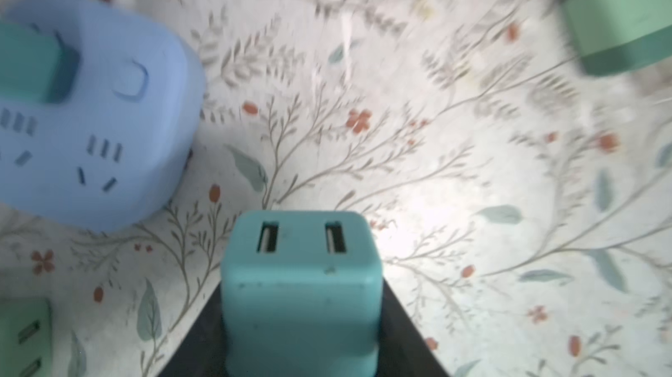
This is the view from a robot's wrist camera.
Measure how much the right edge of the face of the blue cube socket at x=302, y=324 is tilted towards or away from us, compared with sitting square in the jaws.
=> towards by 1 degree
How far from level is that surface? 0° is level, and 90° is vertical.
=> 15 degrees
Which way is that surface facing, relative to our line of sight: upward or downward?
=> down
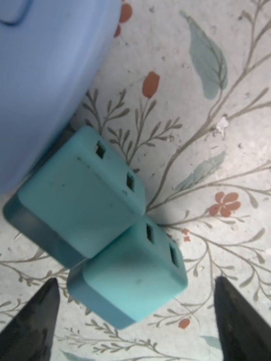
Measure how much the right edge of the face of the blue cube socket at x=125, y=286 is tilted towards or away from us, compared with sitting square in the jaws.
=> 0 degrees
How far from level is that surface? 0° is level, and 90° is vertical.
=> 3 degrees
